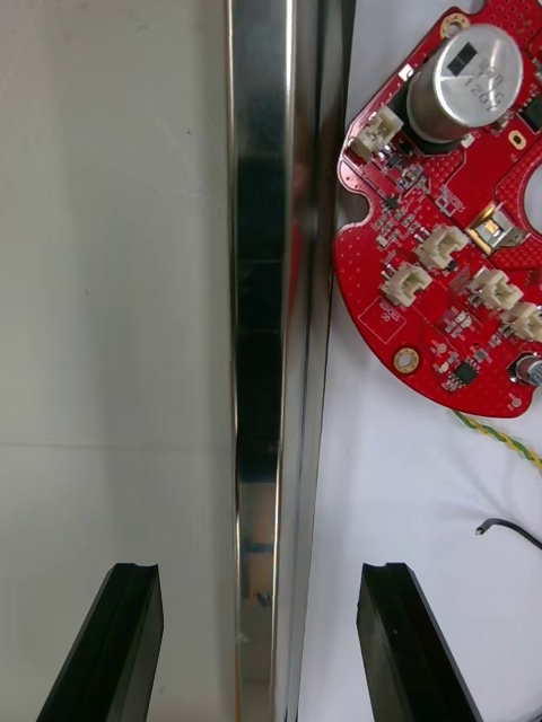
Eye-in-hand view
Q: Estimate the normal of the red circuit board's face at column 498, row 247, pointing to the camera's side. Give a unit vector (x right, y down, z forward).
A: [0.06, 0.25, -0.97]
